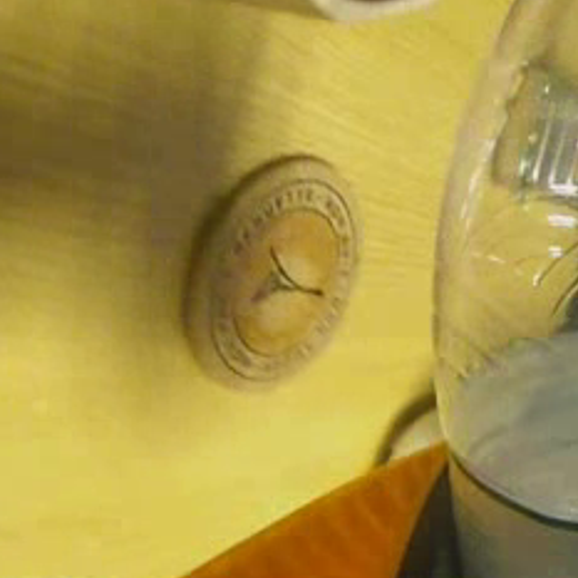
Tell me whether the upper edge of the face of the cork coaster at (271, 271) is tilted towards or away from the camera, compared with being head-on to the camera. Towards the camera.
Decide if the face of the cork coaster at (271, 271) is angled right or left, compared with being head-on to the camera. Right.
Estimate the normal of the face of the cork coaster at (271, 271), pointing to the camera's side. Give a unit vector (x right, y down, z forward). (0.73, 0.19, -0.65)
